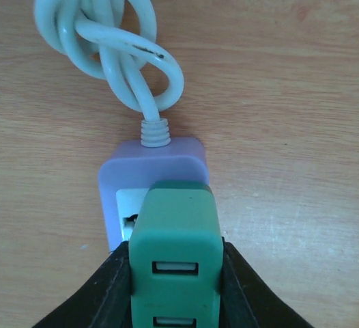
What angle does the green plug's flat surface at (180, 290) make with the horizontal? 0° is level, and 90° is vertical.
11°
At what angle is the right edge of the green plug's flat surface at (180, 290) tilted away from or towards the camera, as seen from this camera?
towards the camera by 1°
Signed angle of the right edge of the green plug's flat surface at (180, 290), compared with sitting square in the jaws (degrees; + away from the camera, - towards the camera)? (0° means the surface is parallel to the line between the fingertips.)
-1
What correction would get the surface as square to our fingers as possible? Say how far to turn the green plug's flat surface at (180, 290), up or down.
turn it down by 19°
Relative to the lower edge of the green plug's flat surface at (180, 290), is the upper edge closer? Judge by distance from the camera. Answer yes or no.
yes
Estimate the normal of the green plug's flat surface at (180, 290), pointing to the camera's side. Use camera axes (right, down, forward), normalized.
[-0.02, 0.13, -0.99]
